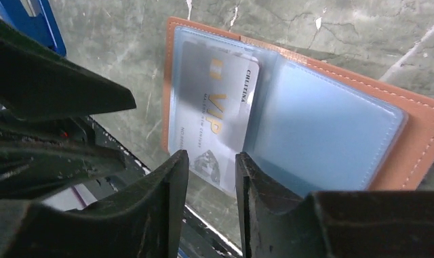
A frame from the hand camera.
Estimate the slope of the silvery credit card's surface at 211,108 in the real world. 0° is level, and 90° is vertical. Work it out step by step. Normal (right, down, forward): x=-0.64, y=0.30, z=-0.71
Up: x=-0.67, y=0.28, z=-0.69
Result: 2°
